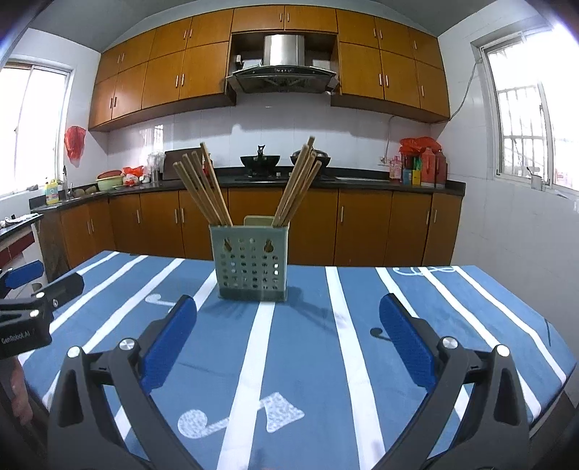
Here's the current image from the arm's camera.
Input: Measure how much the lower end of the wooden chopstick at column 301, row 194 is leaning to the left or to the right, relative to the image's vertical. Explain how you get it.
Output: Ends: lower column 284, row 227; upper column 319, row 160
Result: left by 28°
